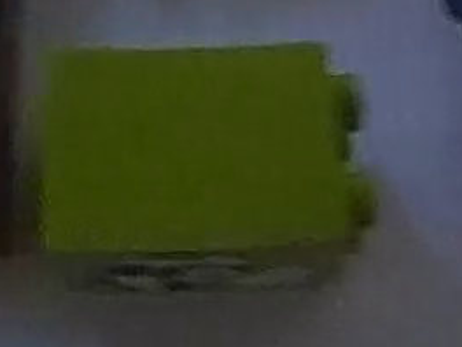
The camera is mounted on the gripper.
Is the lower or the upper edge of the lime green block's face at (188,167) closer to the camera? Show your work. Normal (right, down, forward): x=0.01, y=-0.23, z=-0.97
Result: The lower edge.
